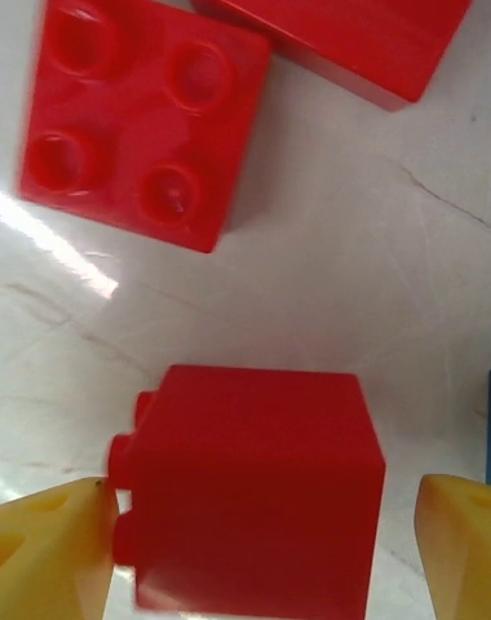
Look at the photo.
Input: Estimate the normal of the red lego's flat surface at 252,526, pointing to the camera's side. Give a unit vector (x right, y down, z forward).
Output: (-0.08, 0.26, -0.96)
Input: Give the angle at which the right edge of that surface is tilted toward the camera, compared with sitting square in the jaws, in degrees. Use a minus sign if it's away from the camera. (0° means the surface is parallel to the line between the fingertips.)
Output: 3
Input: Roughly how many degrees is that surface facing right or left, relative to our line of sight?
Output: left by 4 deg
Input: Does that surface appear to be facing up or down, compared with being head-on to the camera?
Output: down
